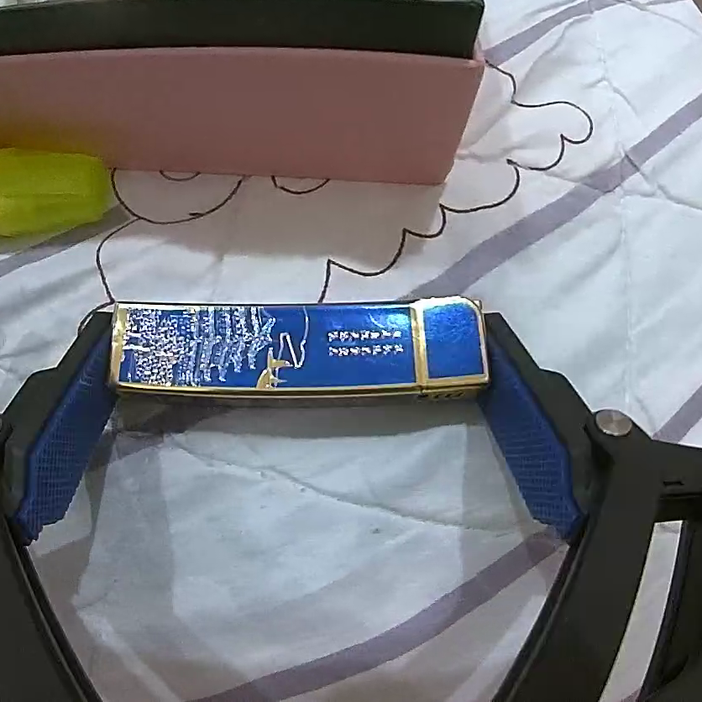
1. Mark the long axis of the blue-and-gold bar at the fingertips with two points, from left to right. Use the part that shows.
(111, 344) and (487, 349)
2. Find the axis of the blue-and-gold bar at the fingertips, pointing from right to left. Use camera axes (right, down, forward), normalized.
[-1.00, 0.00, -0.06]
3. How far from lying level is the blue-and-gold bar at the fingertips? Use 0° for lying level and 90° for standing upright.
0 degrees.
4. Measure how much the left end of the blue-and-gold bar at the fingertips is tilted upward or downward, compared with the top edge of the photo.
Up by 1 degree.
